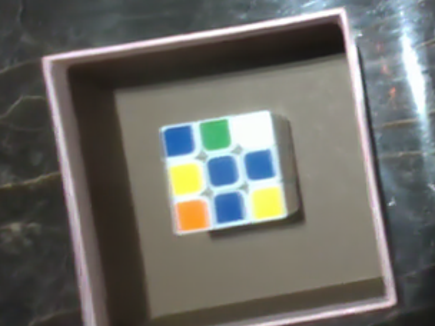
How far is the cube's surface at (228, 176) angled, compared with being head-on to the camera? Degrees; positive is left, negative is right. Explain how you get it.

Normal (right, down, forward): (-0.27, -0.01, -0.96)
Result: 15

